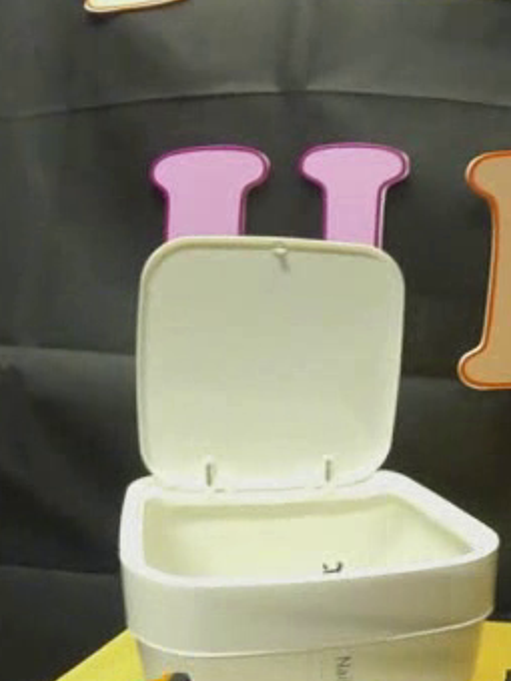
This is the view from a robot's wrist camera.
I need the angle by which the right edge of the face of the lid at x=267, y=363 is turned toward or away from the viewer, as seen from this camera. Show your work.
Normal (right, down, forward): x=0.15, y=0.14, z=-0.98
Result: away by 10 deg
